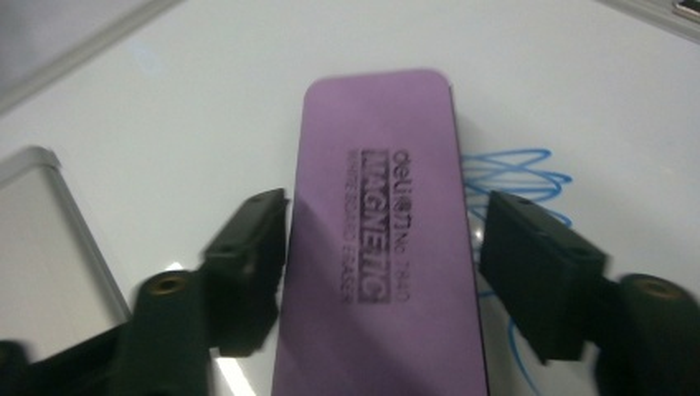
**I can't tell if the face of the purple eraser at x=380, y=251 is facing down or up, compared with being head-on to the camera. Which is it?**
up

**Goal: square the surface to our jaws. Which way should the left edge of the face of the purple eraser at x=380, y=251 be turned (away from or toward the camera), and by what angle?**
turn it toward the camera by 5°

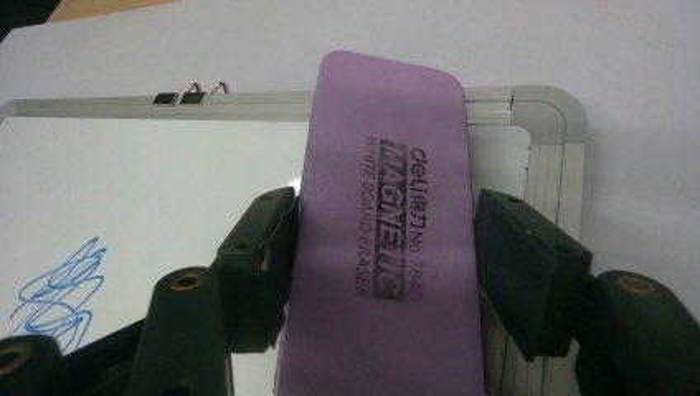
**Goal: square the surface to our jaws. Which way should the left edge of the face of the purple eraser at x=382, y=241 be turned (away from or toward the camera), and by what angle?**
turn it away from the camera by 4°

